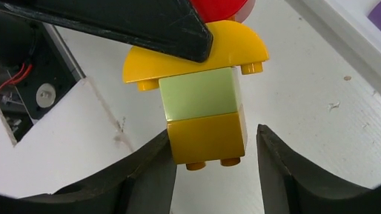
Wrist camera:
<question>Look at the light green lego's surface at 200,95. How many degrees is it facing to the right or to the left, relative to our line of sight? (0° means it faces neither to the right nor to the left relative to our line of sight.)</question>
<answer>Left by 13°.</answer>
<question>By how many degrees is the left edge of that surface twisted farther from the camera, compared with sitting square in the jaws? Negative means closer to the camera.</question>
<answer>7</answer>
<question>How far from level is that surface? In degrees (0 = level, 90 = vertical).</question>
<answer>19°.</answer>
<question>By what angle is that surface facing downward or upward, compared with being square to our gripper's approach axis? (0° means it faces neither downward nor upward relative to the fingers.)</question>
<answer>Up by 43°.</answer>
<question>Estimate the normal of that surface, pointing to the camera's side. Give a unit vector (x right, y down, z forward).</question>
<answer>[-0.25, 0.17, -0.95]</answer>
